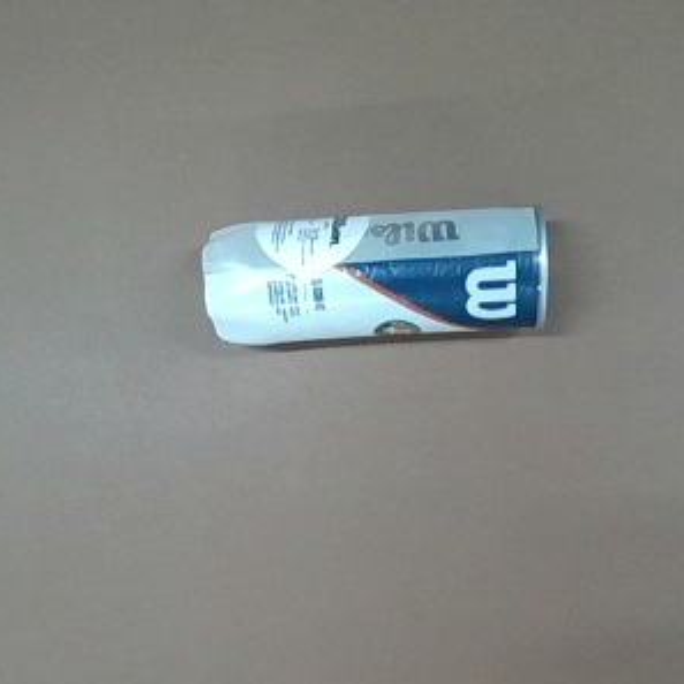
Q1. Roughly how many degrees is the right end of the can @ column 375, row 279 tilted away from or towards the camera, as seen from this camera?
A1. 5° towards

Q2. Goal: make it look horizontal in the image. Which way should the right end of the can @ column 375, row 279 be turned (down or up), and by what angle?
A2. turn it 5° down

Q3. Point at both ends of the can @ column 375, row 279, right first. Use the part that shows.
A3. column 545, row 266 and column 204, row 294

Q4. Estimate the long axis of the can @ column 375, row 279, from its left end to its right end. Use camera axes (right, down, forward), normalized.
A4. (0.99, -0.08, -0.13)

